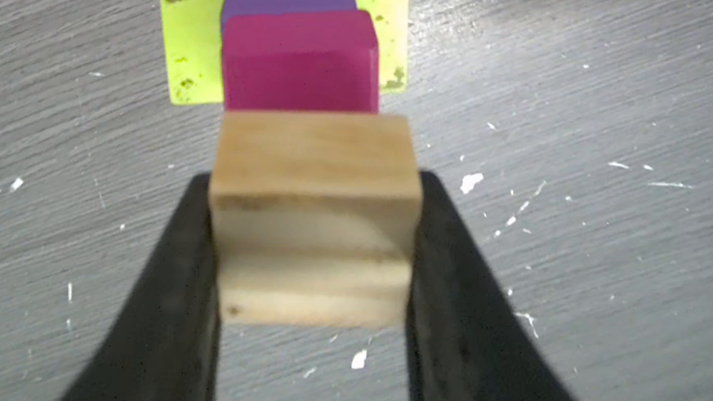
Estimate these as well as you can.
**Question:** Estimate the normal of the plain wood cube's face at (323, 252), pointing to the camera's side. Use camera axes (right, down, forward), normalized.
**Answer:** x=0.05, y=0.71, z=-0.70

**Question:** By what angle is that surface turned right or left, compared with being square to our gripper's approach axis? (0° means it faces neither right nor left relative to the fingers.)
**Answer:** 2 degrees left.

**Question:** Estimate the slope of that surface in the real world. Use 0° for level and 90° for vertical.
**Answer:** 4 degrees.

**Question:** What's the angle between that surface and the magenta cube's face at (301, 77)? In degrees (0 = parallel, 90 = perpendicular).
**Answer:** 10 degrees.

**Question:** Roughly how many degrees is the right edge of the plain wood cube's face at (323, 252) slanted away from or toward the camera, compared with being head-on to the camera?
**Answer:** 1 degree away.

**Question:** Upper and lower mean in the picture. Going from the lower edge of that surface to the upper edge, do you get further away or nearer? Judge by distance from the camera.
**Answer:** Nearer.

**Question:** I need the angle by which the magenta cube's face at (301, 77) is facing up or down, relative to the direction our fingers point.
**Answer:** 18 degrees up.

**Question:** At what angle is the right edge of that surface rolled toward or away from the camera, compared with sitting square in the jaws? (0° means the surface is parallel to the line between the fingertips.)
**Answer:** 2 degrees toward.

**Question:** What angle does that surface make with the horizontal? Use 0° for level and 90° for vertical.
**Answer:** 8 degrees.

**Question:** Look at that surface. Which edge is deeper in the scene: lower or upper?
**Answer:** Lower.

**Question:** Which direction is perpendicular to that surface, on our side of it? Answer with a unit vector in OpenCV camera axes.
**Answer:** x=0.06, y=0.58, z=-0.81

